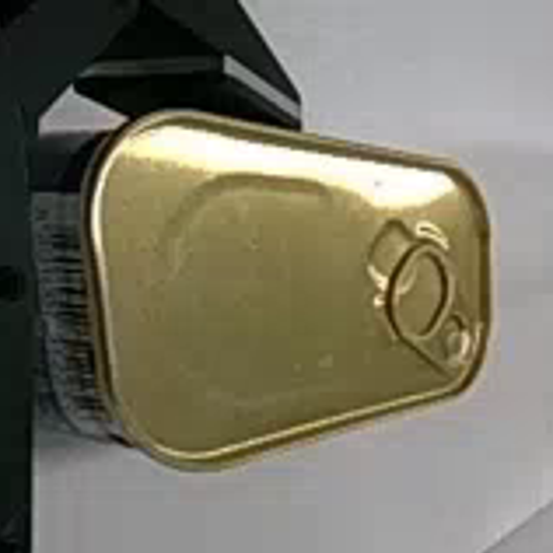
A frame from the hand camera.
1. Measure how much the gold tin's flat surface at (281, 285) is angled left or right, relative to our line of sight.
right by 44°
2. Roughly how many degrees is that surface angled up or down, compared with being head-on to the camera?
down by 1°
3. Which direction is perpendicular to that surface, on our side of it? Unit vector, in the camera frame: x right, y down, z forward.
[0.69, 0.01, -0.72]
